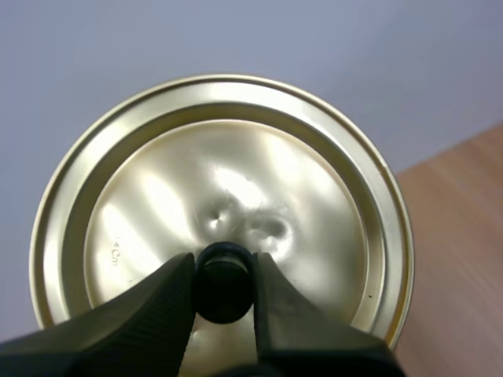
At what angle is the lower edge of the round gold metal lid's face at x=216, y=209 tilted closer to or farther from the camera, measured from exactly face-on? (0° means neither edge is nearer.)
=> 0 degrees
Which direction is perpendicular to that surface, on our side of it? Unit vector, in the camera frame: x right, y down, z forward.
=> (0.01, -0.06, -1.00)
